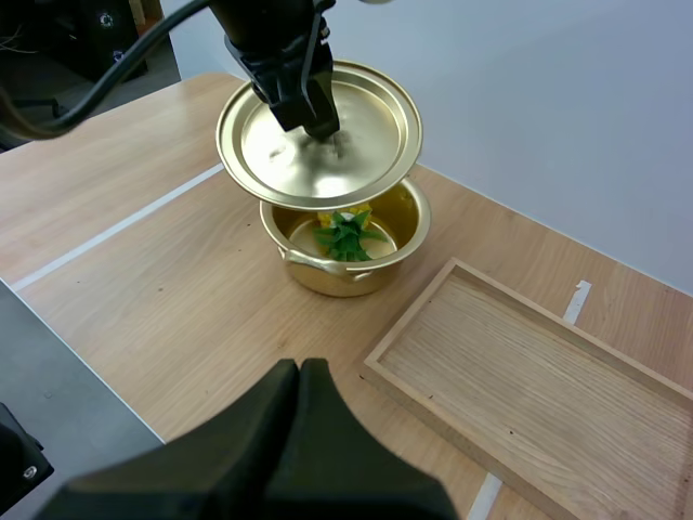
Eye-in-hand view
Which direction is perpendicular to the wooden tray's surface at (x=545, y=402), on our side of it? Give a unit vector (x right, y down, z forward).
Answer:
x=0.07, y=-0.66, z=-0.75
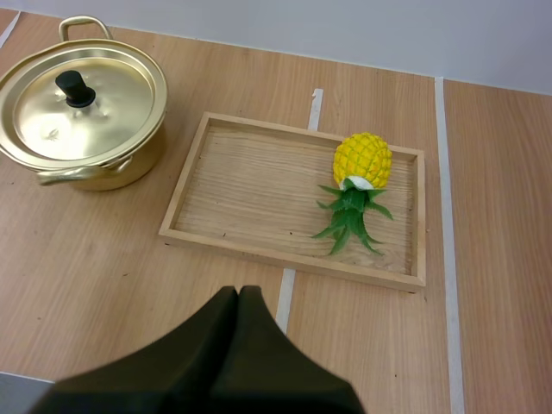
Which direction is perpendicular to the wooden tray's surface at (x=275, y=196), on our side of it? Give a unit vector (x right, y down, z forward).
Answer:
x=0.03, y=-0.43, z=-0.90
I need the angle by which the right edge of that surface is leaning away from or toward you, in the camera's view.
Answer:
2° away
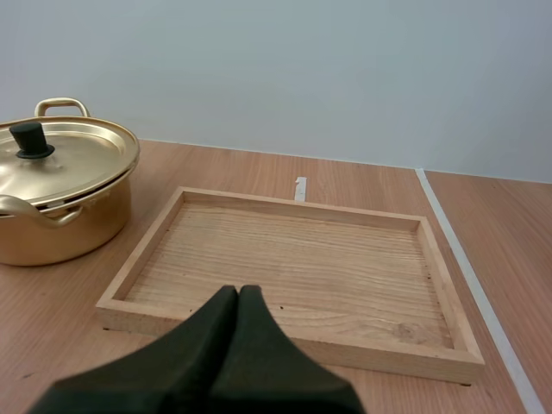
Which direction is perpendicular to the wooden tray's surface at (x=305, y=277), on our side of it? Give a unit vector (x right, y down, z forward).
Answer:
x=0.06, y=-0.81, z=-0.59
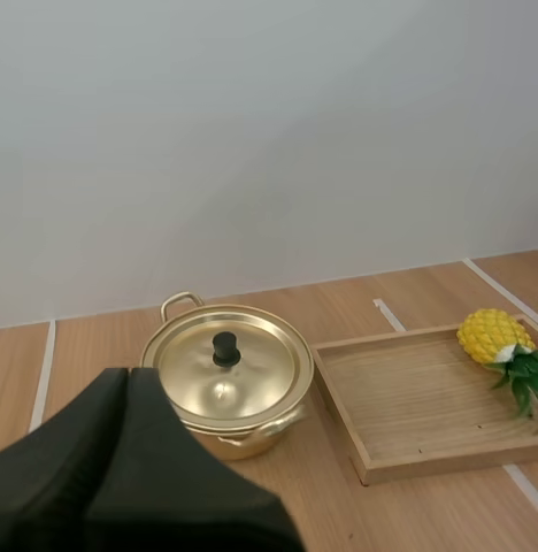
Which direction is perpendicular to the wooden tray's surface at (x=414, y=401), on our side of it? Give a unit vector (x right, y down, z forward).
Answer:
x=0.01, y=-0.82, z=-0.58
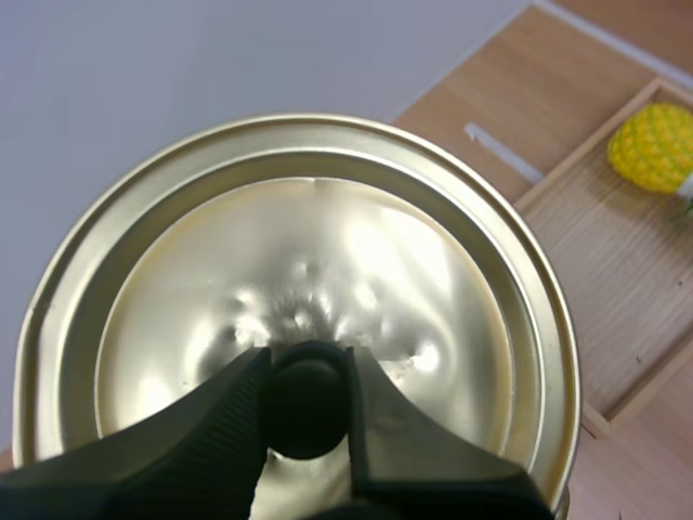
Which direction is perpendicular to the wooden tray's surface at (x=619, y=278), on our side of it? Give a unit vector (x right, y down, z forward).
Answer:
x=-0.17, y=-0.33, z=-0.93
